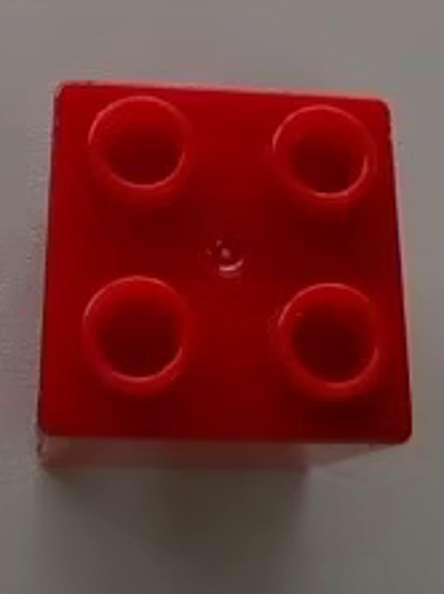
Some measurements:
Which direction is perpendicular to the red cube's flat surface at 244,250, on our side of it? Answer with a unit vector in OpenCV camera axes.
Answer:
(0.12, -0.20, -0.97)
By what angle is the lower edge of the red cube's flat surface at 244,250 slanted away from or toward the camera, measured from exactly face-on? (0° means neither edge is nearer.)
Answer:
14 degrees toward
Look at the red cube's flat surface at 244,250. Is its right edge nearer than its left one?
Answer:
nope
